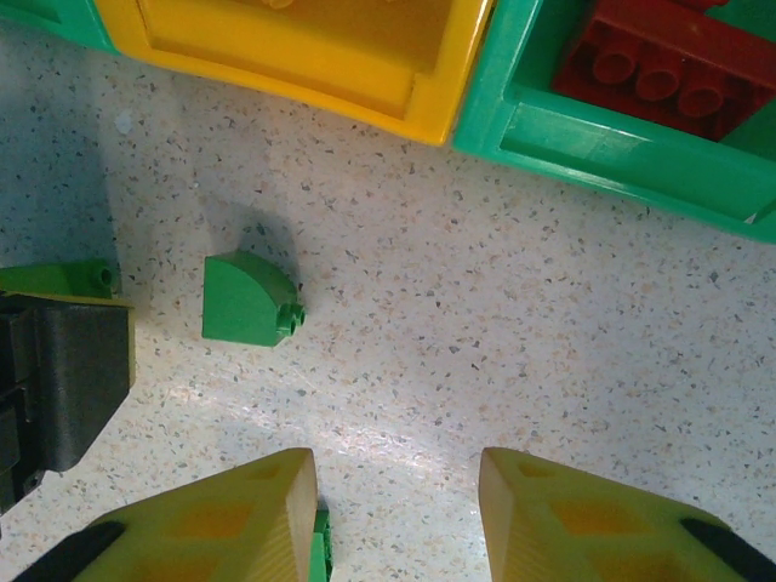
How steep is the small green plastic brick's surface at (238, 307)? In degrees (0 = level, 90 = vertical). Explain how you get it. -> Normal (right, down, forward): x=-0.05, y=0.15, z=-0.99
Up: x=-0.07, y=0.16, z=-0.98
Result: 1 degree
